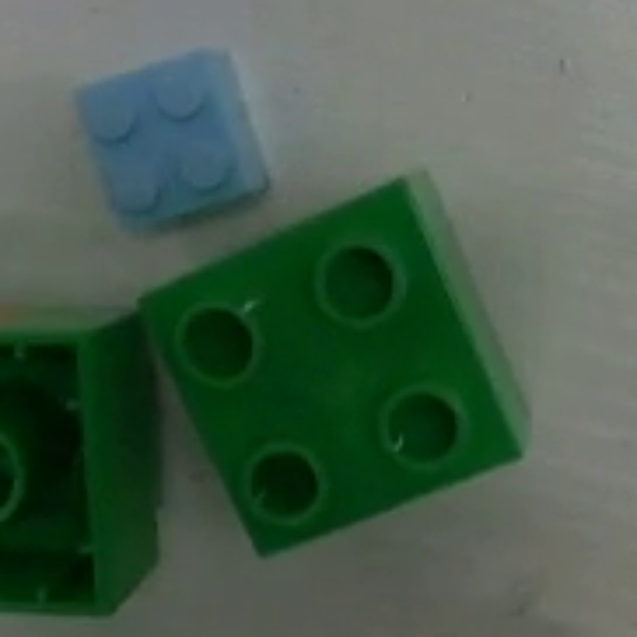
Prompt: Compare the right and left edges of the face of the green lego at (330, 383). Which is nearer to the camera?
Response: right

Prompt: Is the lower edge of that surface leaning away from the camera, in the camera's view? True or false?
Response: true

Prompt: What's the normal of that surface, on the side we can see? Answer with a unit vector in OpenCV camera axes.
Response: (-0.15, 0.16, -0.98)

